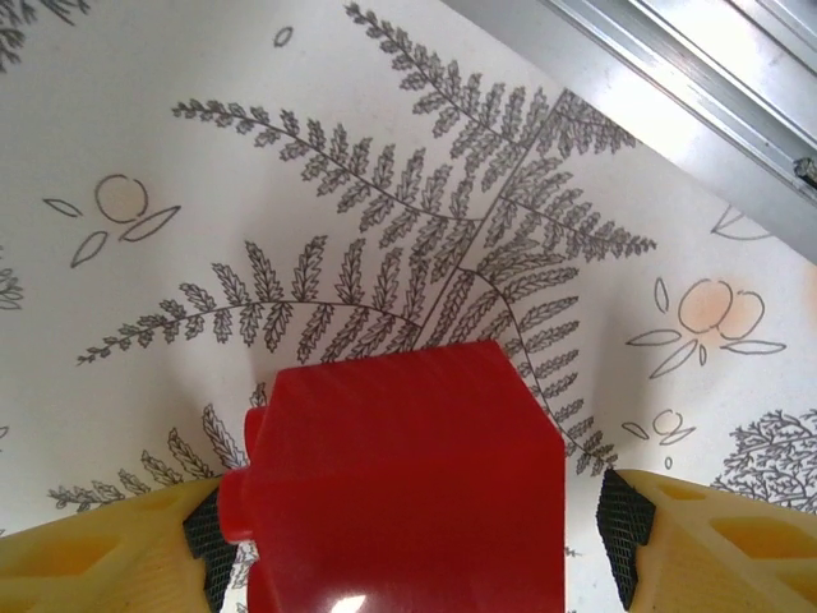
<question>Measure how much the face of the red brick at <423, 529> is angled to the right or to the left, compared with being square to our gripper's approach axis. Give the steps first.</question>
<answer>Normal (right, down, forward): x=0.08, y=0.25, z=-0.97
Fingers: x=0.00, y=-0.42, z=0.91
Result: Right by 5 deg</answer>
